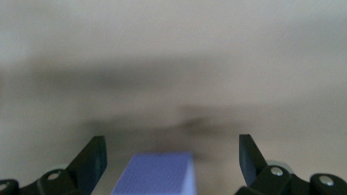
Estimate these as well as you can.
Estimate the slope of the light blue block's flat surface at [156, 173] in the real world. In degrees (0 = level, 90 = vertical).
85°

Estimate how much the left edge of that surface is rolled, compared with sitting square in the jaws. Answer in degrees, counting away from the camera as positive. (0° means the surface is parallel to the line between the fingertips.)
0

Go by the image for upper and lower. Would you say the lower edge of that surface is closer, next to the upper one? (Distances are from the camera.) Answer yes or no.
yes

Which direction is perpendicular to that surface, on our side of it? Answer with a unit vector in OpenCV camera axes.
[-0.02, -0.97, -0.23]

